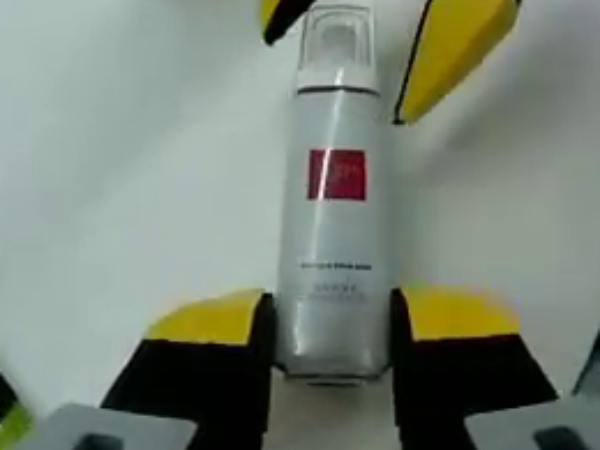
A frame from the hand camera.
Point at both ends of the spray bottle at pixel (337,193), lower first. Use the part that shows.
(326,379) and (346,6)
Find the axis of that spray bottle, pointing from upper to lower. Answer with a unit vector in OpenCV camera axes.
(-0.08, 0.94, -0.32)
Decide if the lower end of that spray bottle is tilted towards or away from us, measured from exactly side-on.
Towards us
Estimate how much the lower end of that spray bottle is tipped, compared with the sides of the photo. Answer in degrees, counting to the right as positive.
-3
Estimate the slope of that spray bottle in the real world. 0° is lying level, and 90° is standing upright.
5 deg
